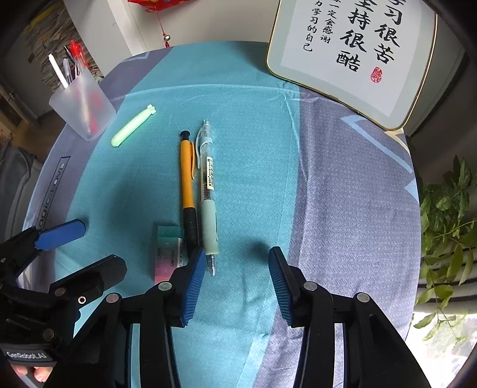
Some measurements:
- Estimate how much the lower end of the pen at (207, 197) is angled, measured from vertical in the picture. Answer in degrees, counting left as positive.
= -3
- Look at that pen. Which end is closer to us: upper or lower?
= lower
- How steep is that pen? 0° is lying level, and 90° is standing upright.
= 0°
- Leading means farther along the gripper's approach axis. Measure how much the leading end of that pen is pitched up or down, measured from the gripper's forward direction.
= up by 56°
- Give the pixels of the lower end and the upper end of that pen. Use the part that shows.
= (213, 275) and (204, 119)
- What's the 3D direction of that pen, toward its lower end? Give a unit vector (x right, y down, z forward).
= x=0.12, y=0.92, z=-0.38
